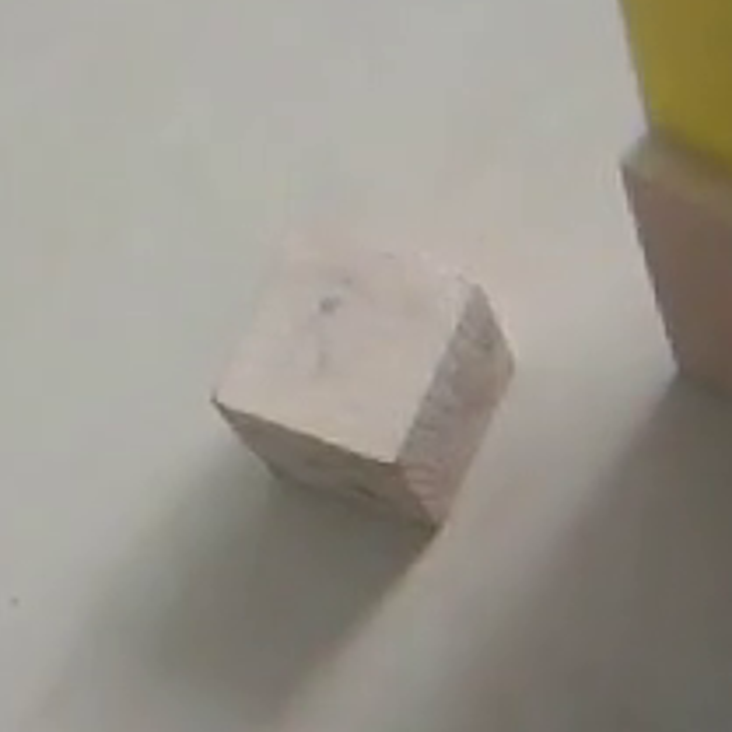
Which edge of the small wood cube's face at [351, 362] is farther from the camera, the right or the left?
the left edge
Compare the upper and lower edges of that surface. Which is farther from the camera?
the upper edge
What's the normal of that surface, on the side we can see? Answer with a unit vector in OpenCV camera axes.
(-0.26, -0.42, -0.87)
